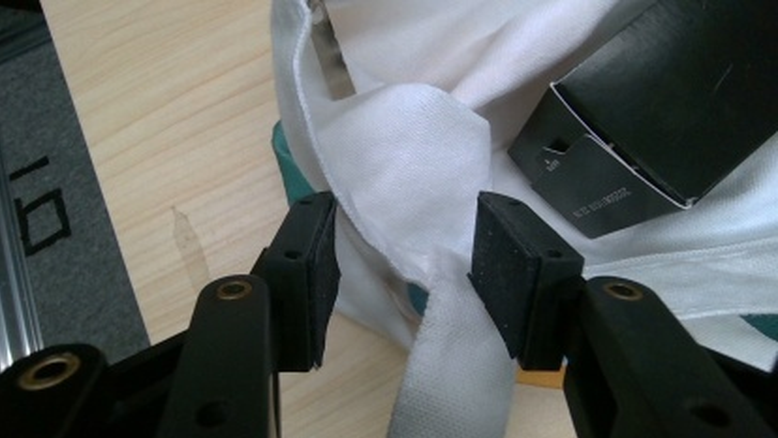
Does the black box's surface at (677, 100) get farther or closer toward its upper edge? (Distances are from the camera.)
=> Farther.
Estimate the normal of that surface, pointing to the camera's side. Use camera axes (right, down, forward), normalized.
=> (-0.06, -0.22, -0.97)
